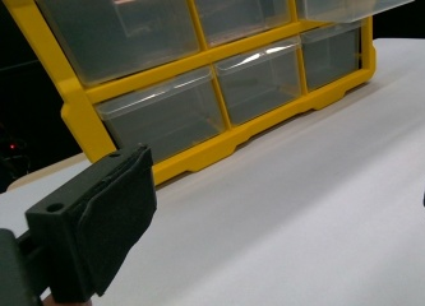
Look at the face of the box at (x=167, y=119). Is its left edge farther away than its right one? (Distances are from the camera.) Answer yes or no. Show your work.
Normal (right, down, forward): (0.40, 0.37, -0.84)
Result: No
